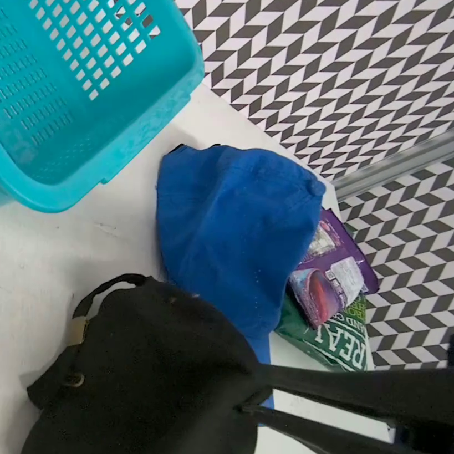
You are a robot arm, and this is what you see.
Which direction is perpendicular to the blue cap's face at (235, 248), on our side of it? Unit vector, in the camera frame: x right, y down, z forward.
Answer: (0.33, -0.24, -0.91)
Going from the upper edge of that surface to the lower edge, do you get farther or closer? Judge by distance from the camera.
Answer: Closer.
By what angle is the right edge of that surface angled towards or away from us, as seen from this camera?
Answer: 21 degrees away.
